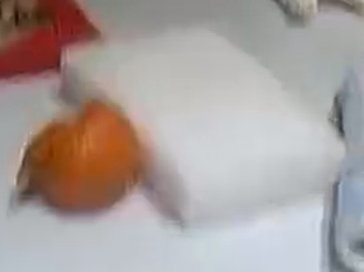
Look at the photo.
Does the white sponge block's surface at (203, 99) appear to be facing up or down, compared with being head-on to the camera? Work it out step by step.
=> Normal (right, down, forward): (0.00, -0.84, -0.54)
Result: Up.
